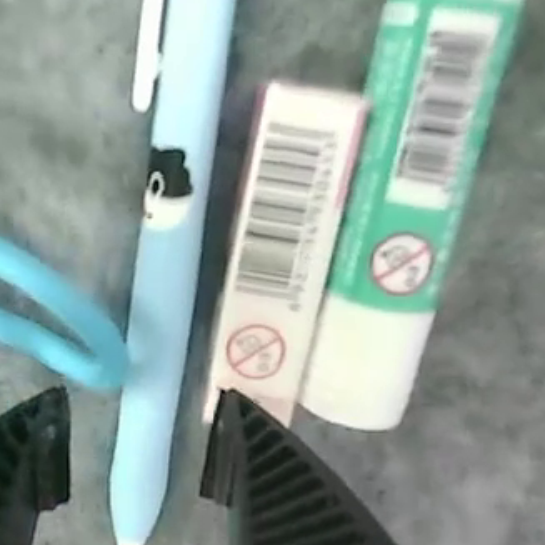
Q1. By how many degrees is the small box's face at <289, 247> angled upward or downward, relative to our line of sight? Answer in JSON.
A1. {"direction": "down", "degrees": 16}

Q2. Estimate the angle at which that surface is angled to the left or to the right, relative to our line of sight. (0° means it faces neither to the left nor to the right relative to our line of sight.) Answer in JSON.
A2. {"direction": "right", "degrees": 3}

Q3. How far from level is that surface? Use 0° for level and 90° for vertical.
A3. 7°

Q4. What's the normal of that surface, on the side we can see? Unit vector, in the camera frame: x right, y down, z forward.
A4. [0.03, 0.31, -0.95]

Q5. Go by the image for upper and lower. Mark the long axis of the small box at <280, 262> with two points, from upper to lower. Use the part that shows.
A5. <317, 88> and <246, 430>

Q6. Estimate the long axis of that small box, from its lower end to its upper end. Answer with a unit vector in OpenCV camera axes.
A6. [0.18, -0.94, -0.30]

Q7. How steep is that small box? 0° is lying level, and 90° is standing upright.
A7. 2°

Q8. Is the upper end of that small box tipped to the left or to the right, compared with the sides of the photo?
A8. right

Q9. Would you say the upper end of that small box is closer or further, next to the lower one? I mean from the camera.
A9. closer

